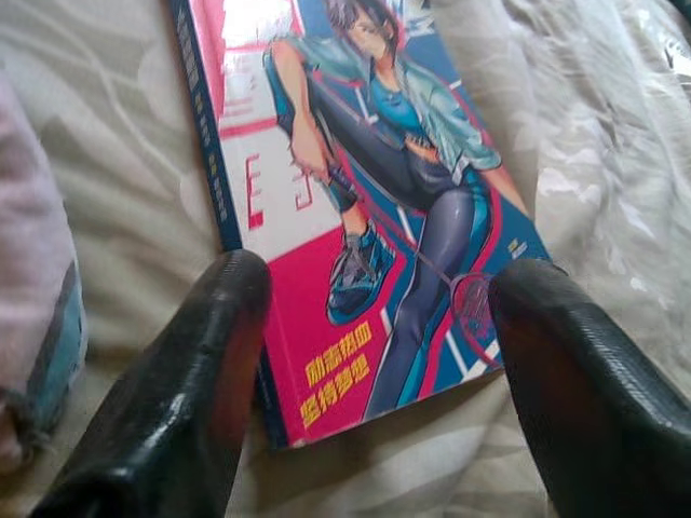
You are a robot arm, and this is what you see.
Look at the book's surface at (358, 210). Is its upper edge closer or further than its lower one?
further
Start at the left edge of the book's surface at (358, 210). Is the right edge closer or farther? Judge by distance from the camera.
farther
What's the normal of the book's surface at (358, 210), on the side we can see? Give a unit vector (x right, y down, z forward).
[0.54, -0.33, -0.78]
